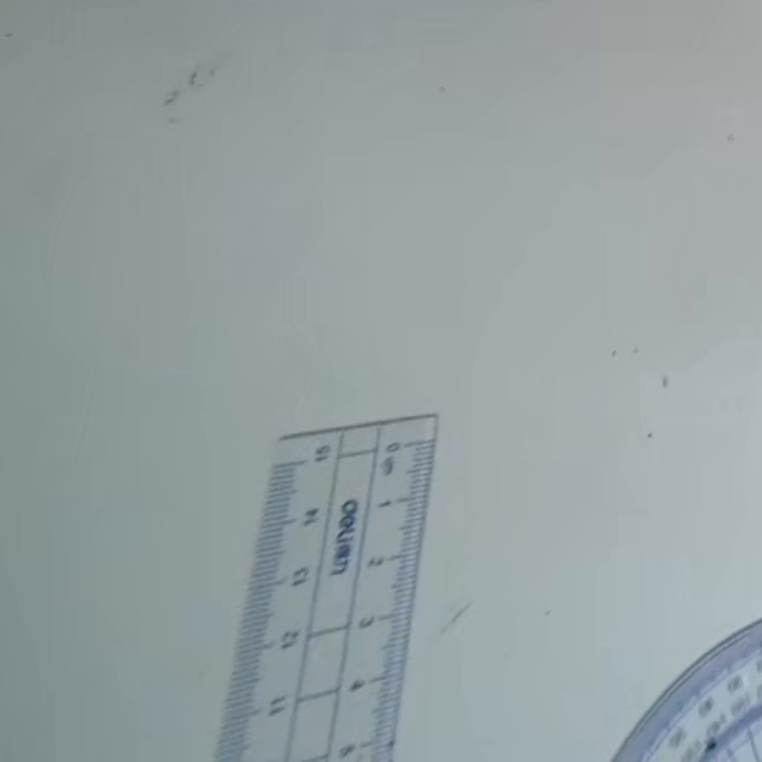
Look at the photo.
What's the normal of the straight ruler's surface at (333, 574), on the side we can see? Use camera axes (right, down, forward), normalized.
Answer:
(-0.07, -0.06, -1.00)
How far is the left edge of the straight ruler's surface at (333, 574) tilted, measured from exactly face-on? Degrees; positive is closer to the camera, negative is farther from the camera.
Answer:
-5
